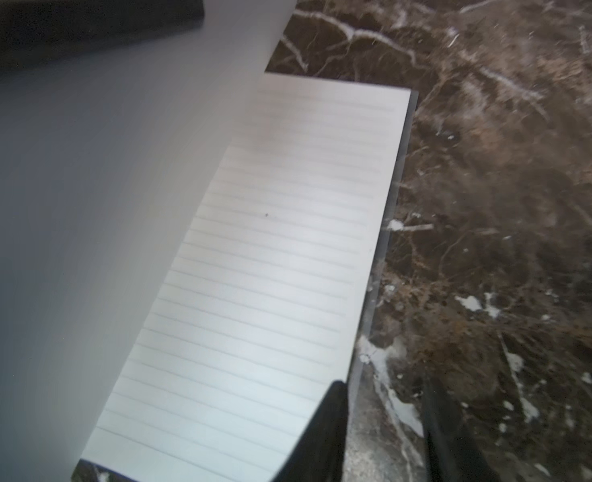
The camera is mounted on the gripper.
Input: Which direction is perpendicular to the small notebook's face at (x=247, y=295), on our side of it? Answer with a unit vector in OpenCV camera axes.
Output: x=-0.38, y=-0.26, z=-0.89
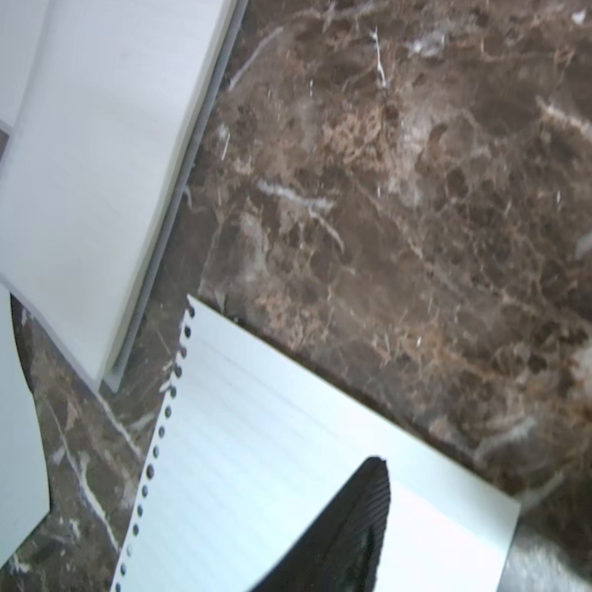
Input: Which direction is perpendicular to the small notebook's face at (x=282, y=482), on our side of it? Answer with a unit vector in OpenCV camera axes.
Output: x=-0.77, y=-0.04, z=-0.64
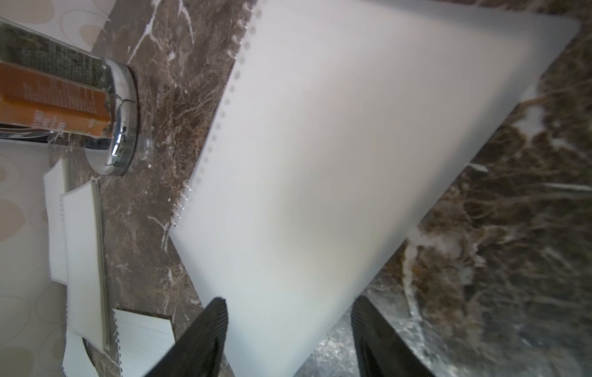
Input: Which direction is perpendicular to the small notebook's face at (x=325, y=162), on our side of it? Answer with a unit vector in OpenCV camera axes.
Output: x=-0.52, y=0.02, z=-0.86
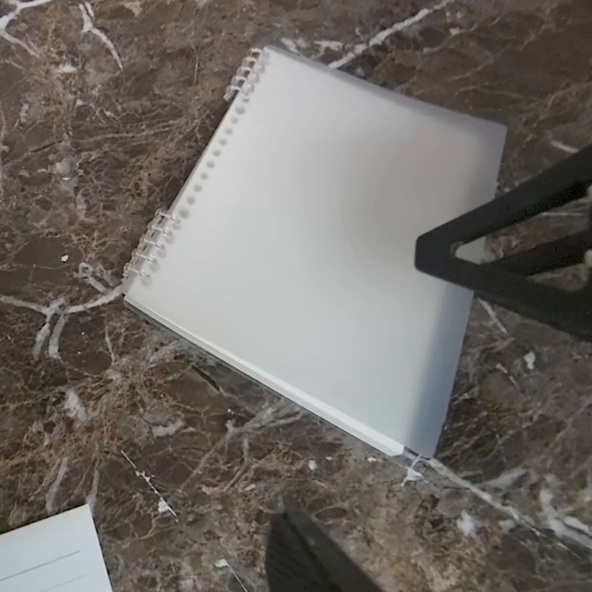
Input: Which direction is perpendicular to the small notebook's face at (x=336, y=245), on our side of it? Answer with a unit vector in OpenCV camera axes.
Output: x=0.38, y=-0.42, z=-0.83
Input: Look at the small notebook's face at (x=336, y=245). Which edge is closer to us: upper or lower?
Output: lower
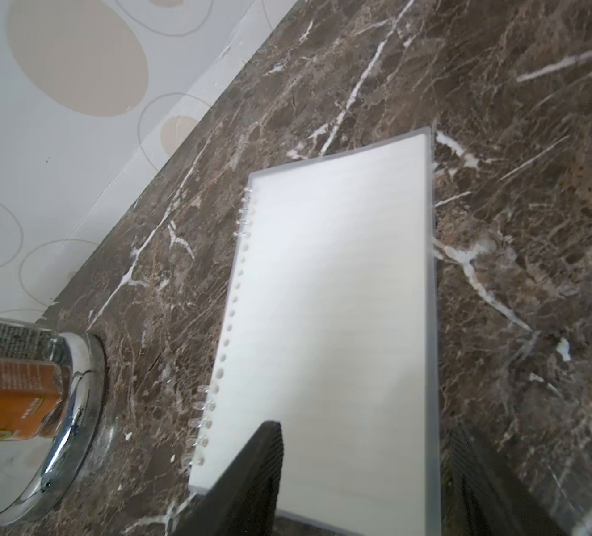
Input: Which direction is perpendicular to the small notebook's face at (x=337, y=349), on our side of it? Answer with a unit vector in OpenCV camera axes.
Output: x=-0.59, y=-0.35, z=-0.72
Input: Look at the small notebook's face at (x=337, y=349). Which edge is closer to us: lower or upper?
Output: lower
